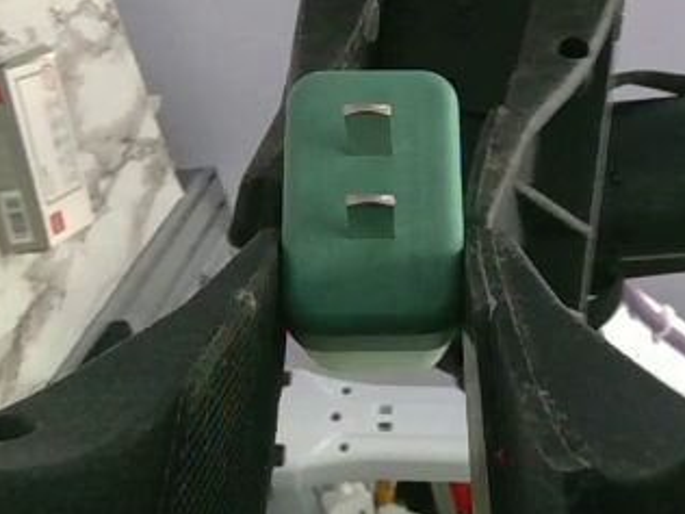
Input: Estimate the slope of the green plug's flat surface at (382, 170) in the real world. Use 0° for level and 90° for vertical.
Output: 76 degrees
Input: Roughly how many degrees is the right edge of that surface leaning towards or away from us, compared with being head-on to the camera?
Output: 1 degree towards
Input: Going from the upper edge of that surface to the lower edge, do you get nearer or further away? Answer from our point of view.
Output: Nearer
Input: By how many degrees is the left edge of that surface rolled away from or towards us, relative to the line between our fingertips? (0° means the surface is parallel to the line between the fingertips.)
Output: 0 degrees
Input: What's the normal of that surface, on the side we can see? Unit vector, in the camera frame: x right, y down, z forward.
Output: (-0.06, -0.26, -0.96)
